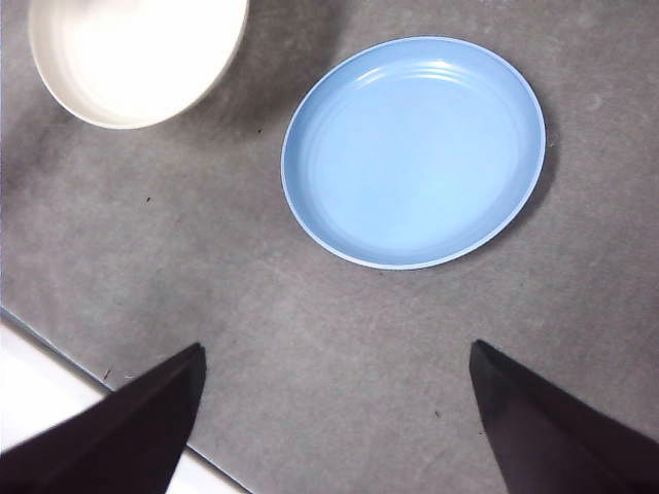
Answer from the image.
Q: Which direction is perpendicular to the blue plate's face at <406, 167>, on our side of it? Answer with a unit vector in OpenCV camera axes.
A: (-0.26, -0.30, -0.92)
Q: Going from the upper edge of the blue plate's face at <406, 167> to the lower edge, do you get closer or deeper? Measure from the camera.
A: closer
